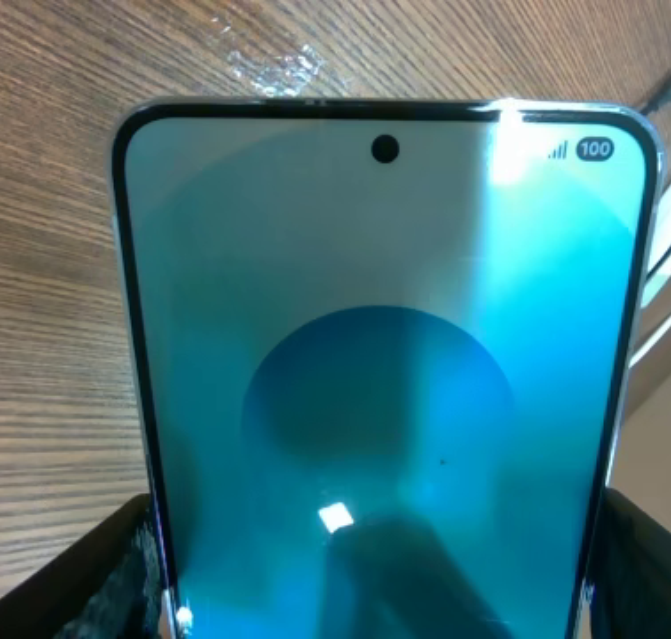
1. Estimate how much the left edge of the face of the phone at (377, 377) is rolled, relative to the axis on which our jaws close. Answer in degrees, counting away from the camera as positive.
-1
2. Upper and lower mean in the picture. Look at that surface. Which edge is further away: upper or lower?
lower
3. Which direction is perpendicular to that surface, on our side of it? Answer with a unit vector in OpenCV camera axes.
(-0.05, 0.32, -0.95)
